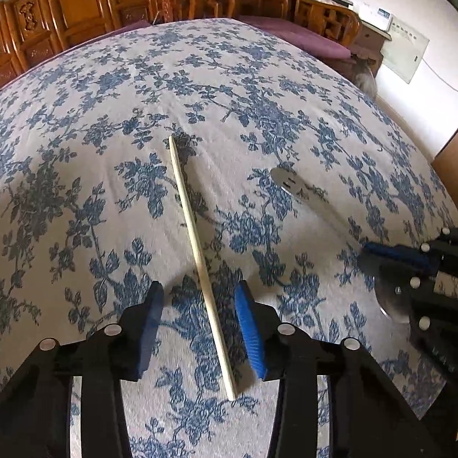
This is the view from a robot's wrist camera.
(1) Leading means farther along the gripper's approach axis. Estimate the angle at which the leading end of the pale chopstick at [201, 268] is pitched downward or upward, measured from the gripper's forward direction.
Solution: 50° up
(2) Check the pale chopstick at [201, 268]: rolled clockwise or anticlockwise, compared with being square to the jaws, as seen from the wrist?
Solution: Anticlockwise
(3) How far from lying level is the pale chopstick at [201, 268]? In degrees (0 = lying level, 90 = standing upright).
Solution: 0°
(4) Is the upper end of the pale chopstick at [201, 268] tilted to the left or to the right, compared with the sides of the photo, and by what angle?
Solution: 14° left
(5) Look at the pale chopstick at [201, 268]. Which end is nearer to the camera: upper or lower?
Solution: Lower
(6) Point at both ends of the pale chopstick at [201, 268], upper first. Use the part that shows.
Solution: [169, 135] and [235, 400]
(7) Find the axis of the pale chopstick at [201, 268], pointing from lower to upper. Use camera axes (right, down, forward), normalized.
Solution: (-0.28, -0.88, 0.38)
